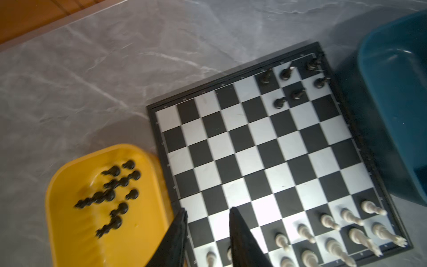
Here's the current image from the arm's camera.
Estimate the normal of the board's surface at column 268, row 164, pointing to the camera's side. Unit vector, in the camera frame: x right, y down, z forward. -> (-0.05, -0.12, -0.99)
